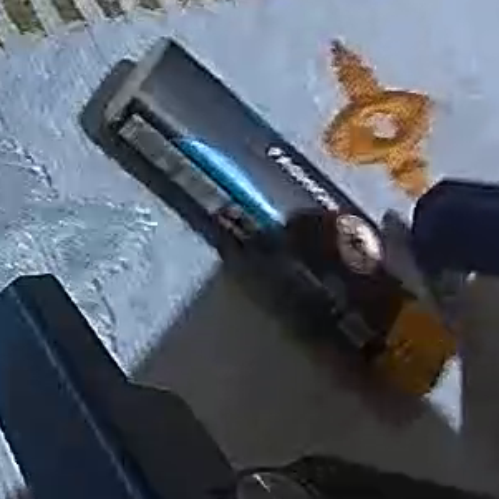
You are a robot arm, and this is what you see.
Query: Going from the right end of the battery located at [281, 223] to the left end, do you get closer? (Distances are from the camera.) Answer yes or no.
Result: yes
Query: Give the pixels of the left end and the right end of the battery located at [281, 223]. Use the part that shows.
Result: [115, 71] and [436, 380]
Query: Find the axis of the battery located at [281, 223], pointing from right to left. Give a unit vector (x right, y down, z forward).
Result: [-0.72, -0.65, -0.23]
